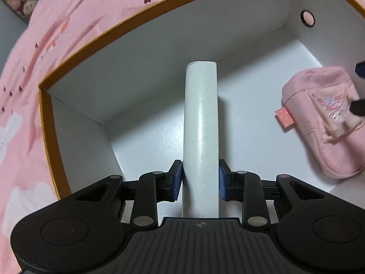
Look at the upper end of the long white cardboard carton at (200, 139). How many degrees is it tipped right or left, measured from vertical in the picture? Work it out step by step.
Ends: upper (200, 61); lower (200, 218)
Result: 0 degrees

